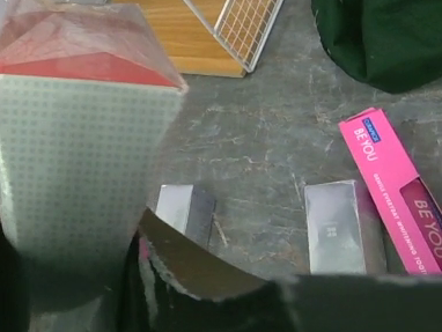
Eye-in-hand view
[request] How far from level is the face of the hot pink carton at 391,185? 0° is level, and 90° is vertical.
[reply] 1 degree
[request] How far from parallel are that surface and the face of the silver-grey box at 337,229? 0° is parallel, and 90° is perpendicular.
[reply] 5 degrees
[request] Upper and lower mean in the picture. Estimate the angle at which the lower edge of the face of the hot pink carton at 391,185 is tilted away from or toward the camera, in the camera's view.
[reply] Toward by 20 degrees
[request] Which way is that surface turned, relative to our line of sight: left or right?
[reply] Left
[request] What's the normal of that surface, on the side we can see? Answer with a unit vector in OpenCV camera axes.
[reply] x=-0.45, y=-0.37, z=-0.81
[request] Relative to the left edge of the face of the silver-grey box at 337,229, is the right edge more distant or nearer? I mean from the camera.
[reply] Nearer
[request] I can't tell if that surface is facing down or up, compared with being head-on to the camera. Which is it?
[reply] Up
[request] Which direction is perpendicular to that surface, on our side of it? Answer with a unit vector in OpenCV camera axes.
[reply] x=-0.53, y=-0.35, z=-0.77
